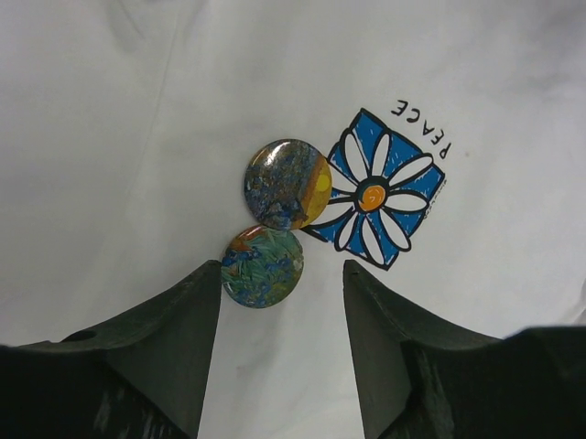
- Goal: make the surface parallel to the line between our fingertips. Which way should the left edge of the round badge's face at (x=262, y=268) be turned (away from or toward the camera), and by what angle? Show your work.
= Normal (right, down, forward): (0.44, 0.20, -0.88)
Line between the fingertips: (1.00, -0.01, -0.01)
Result: turn it away from the camera by 26°
